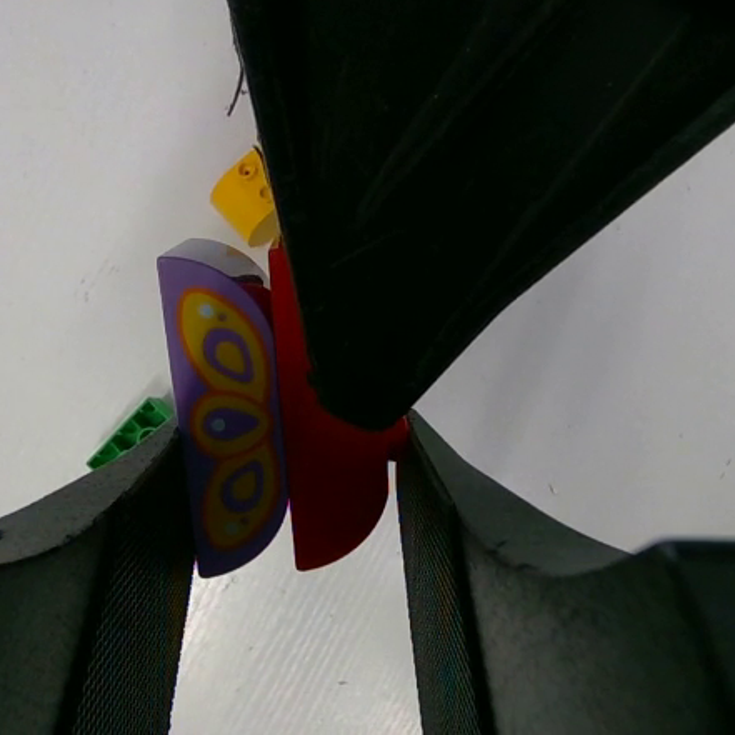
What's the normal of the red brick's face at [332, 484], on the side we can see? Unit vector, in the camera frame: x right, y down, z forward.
(0.22, 0.38, -0.90)

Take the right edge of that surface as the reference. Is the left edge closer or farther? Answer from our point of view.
Closer

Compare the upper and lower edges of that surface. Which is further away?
The lower edge

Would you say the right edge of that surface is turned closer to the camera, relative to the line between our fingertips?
Nope

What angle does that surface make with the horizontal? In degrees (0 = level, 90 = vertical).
28°

